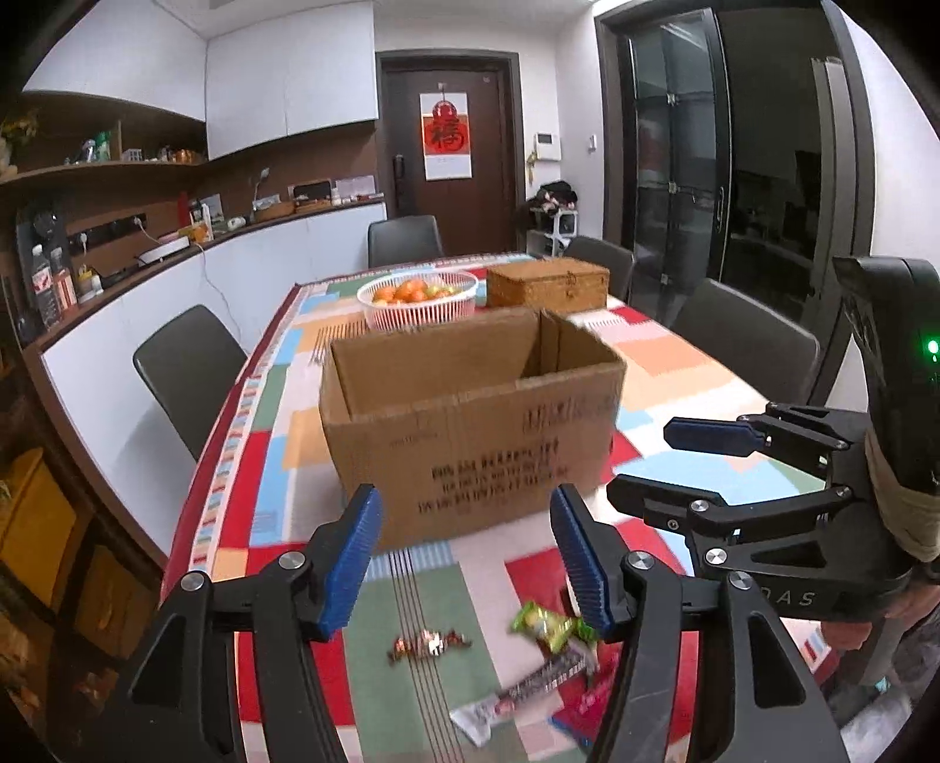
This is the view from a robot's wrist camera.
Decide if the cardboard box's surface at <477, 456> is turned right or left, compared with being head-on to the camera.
right

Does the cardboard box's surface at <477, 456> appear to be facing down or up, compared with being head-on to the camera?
down

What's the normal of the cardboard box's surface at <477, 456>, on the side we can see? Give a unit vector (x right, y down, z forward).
(0.28, 0.49, -0.83)

